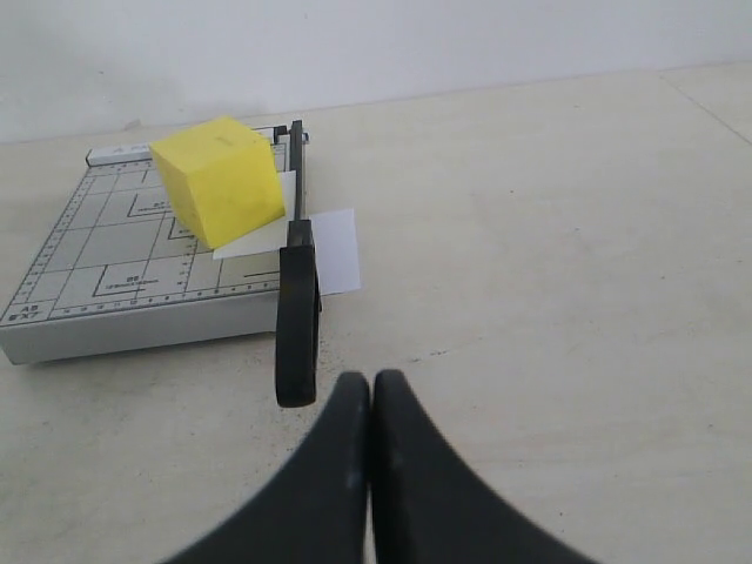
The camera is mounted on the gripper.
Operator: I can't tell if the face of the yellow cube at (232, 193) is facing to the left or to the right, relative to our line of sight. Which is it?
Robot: right
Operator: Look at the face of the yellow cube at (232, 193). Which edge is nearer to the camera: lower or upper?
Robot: upper
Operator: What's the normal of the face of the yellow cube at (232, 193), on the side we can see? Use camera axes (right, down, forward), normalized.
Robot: [0.64, 0.45, -0.62]
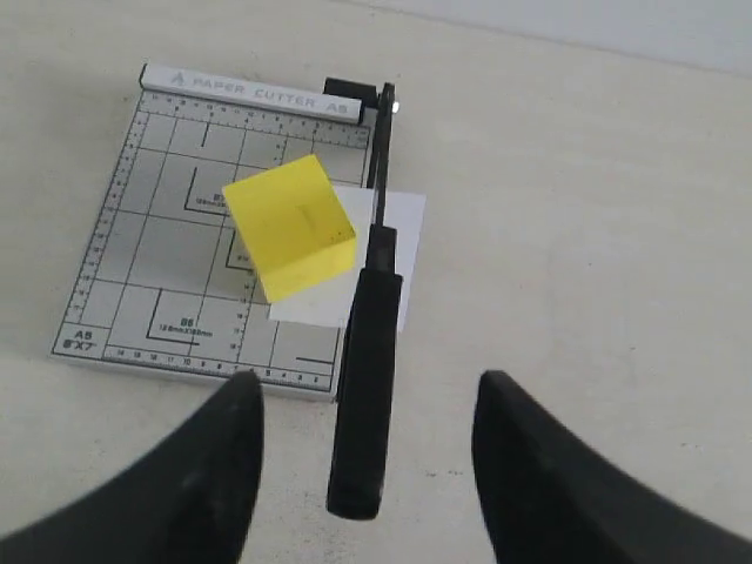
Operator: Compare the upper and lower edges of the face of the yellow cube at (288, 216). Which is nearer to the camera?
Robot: lower
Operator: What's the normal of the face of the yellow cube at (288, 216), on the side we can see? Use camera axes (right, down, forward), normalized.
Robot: [0.10, -0.33, -0.94]
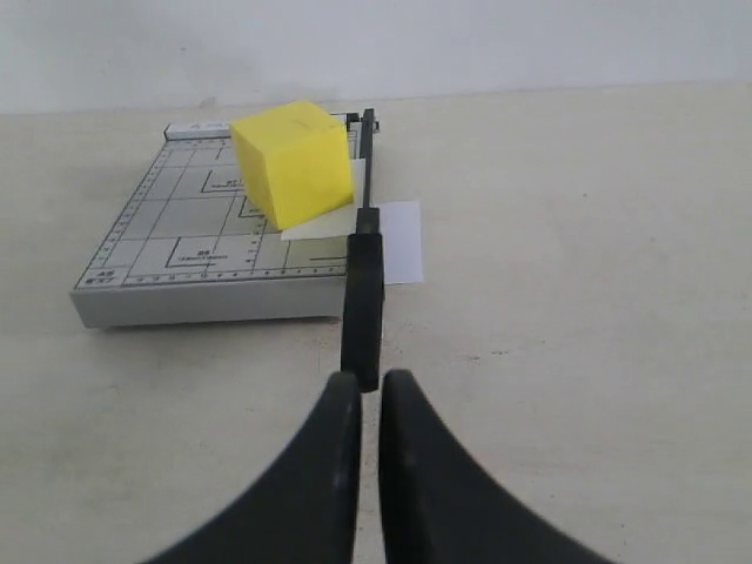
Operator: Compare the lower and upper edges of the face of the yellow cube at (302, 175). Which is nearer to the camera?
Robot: upper
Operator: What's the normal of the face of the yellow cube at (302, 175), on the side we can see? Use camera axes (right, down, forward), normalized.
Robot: [0.55, 0.52, -0.66]
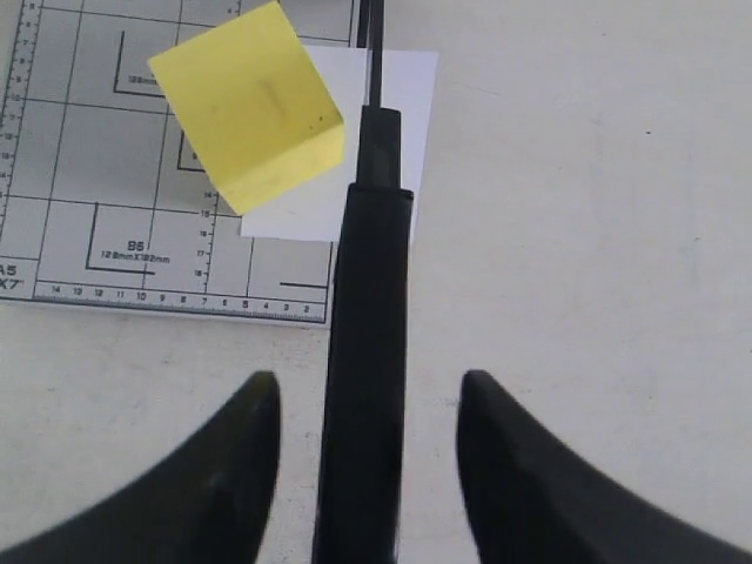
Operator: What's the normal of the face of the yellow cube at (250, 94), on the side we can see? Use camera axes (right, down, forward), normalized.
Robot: [0.06, -0.11, -0.99]
